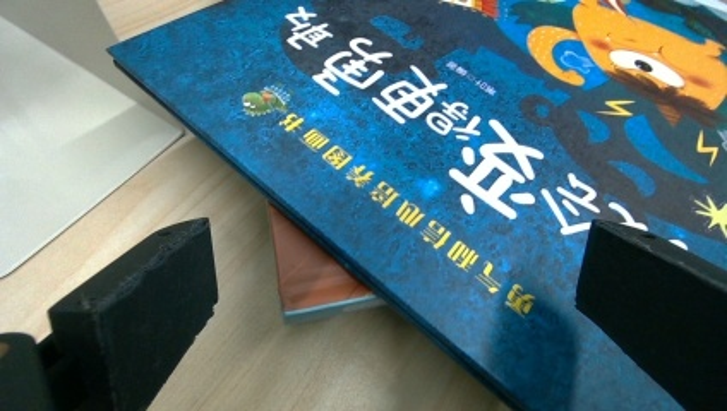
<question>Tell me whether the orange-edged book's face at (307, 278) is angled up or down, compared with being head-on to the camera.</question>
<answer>Up.</answer>
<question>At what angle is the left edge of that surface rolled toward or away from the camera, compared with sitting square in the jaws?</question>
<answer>Toward the camera by 8 degrees.</answer>
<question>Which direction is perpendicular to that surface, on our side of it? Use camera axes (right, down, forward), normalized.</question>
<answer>[0.15, -0.50, -0.85]</answer>
